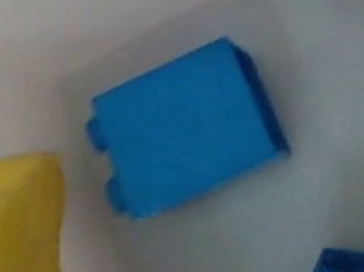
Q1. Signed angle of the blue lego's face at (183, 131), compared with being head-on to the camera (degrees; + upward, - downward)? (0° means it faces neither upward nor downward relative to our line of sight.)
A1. 2

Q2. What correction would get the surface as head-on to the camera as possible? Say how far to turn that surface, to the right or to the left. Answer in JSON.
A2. {"turn": "right", "degrees": 16}

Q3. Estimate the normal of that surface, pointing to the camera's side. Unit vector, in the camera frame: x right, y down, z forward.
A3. [-0.27, -0.02, -0.96]

